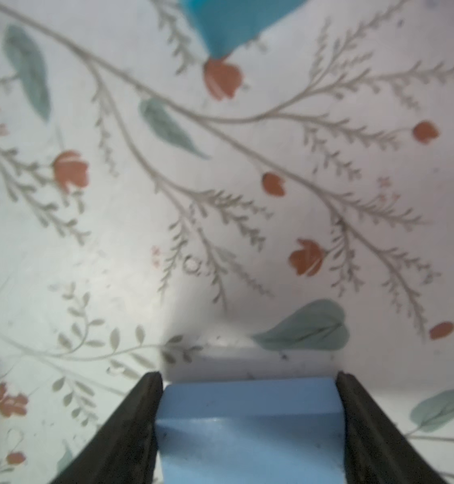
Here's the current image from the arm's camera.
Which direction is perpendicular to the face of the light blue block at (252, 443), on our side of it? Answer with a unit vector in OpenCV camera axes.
(-0.09, 0.22, -0.97)
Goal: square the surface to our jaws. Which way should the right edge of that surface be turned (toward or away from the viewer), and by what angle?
turn it away from the viewer by 1 deg
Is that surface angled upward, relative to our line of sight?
nope
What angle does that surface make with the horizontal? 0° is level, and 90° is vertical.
5 deg
